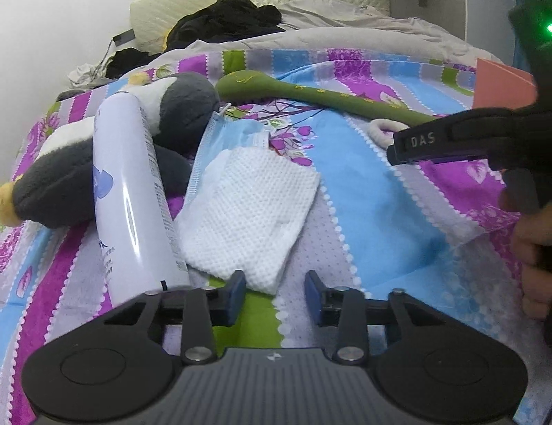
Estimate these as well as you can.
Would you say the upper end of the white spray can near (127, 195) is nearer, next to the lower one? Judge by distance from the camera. No
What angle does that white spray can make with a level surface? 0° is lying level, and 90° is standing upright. 22°
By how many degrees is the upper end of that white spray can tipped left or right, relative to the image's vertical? Left by 10°
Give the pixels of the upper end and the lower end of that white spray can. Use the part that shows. (117, 92) and (152, 296)
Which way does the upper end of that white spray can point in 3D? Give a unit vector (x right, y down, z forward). x=-0.43, y=-0.83, z=0.36
